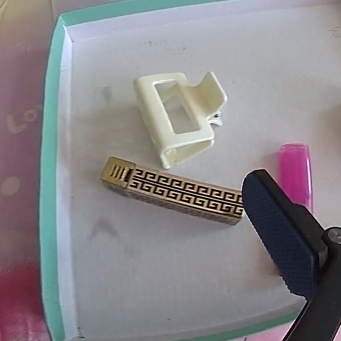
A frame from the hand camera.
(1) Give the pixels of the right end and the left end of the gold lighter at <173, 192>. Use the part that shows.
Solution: <244, 209> and <102, 171>
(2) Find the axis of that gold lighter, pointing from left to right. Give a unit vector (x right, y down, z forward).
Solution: [0.96, 0.26, -0.11]
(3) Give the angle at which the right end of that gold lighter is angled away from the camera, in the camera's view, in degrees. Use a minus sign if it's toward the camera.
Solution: -5
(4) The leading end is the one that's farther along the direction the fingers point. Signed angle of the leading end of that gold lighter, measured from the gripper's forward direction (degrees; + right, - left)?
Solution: -66
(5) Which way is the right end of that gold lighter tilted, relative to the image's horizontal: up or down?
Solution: Down
